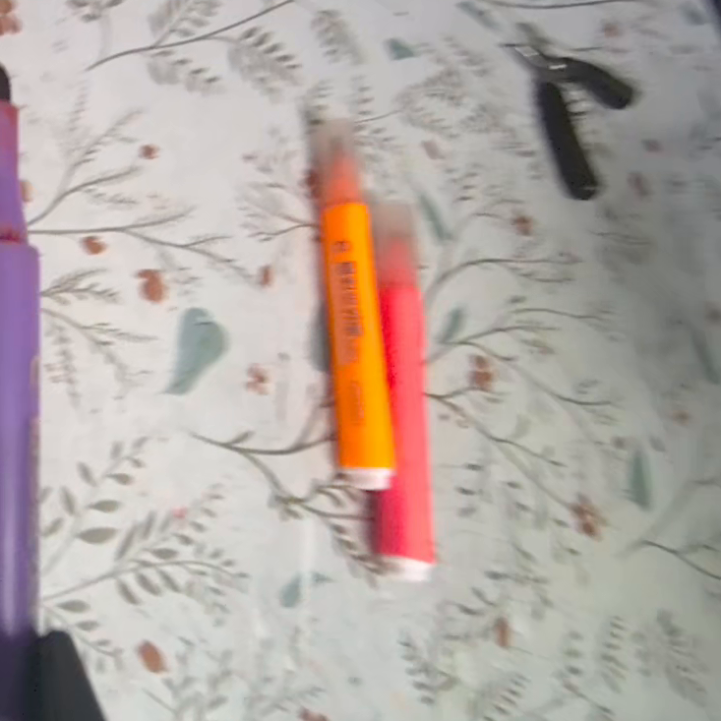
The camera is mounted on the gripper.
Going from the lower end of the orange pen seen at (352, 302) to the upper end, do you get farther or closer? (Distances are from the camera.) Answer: farther
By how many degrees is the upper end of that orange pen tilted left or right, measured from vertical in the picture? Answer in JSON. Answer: {"direction": "left", "degrees": 6}
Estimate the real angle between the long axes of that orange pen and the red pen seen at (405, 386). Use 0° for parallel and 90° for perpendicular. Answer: 7°
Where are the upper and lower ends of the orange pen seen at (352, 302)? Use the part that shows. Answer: (334, 119) and (370, 490)
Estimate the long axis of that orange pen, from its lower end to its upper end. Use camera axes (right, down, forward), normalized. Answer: [-0.07, -0.97, 0.23]
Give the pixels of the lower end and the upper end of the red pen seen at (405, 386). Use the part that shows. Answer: (415, 582) and (395, 203)
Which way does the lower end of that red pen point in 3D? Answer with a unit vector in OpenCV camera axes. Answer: [0.01, 0.94, -0.33]
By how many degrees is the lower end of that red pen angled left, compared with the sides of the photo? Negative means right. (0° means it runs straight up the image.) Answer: -3
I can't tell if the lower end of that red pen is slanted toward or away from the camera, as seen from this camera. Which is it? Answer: toward
